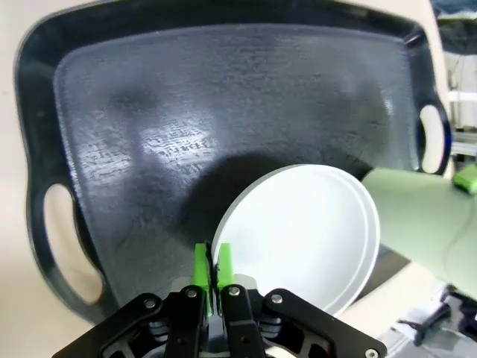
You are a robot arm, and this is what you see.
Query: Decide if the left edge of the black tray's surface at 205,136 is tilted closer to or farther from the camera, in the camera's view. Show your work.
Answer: Normal (right, down, forward): x=0.38, y=0.17, z=-0.91
Result: closer
